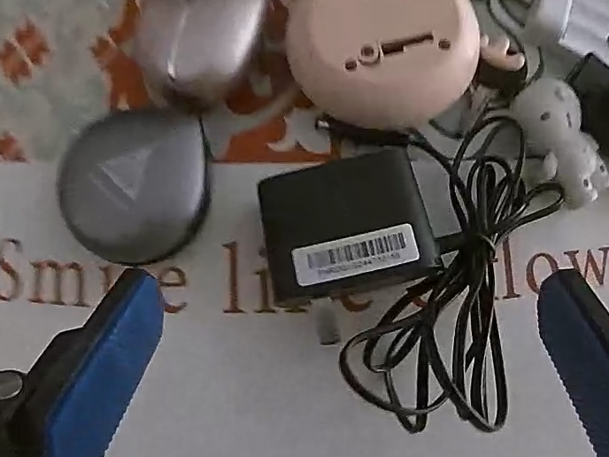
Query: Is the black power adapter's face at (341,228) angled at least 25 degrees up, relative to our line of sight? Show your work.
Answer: Normal (right, down, forward): x=-0.13, y=-0.28, z=-0.95
Result: No.
